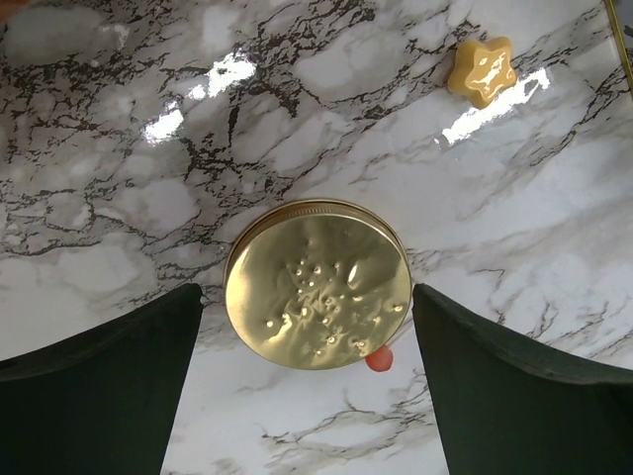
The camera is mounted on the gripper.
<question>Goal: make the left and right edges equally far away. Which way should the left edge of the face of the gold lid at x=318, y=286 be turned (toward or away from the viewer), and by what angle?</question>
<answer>turn it 6 deg away from the viewer</answer>
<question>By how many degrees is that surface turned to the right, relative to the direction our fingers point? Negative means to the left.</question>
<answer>5</answer>
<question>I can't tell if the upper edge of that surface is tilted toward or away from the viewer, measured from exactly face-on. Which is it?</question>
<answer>toward</answer>
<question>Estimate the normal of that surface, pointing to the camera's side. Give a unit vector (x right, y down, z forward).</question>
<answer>x=0.08, y=0.42, z=-0.90</answer>
